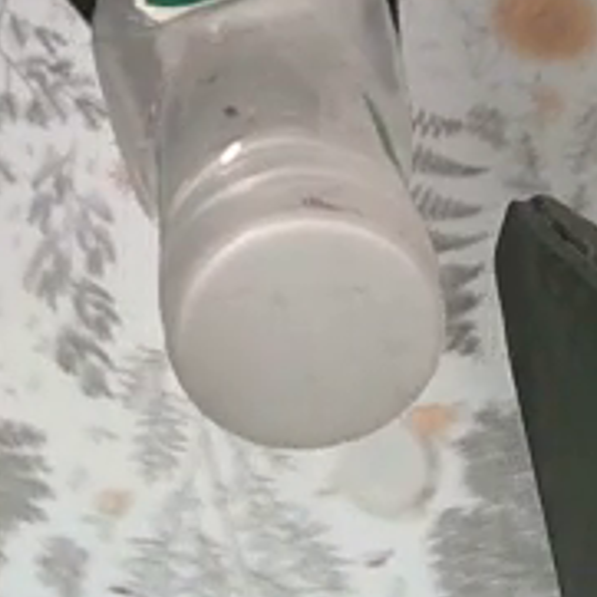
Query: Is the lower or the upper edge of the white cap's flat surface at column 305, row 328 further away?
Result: Lower
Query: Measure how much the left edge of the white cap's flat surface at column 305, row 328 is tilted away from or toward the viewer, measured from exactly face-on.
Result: Toward by 4 degrees
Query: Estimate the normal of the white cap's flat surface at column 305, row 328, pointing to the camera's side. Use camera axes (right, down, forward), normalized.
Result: (0.05, 0.51, -0.86)
